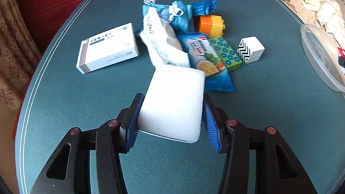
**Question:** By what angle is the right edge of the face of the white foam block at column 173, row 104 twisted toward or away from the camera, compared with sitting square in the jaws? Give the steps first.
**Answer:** Normal (right, down, forward): [0.03, -0.40, -0.92]
Line between the fingertips: [1.00, 0.00, 0.01]
Result: 1° away from the camera

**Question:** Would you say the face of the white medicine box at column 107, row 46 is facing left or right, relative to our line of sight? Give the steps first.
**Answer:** Normal (right, down, forward): [-0.09, -0.36, -0.93]
Result: Left

